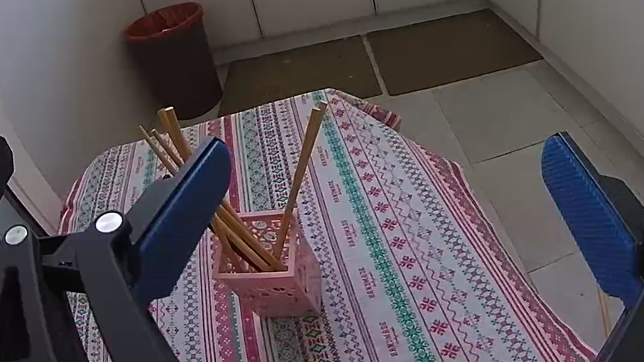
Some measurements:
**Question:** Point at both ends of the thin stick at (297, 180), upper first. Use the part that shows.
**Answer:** (321, 101) and (276, 257)

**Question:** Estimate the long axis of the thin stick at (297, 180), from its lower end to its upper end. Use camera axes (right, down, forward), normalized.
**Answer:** (0.28, -0.89, -0.37)

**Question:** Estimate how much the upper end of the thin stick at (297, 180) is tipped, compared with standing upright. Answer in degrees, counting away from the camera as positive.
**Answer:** 17

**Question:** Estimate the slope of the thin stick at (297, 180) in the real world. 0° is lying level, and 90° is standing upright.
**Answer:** 51°.

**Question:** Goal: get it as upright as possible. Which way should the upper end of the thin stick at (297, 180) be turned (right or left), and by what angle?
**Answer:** Turn it 37° left.

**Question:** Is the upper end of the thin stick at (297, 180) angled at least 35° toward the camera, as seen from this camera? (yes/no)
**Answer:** No.

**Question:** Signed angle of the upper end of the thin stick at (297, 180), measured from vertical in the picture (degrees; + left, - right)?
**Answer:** -16

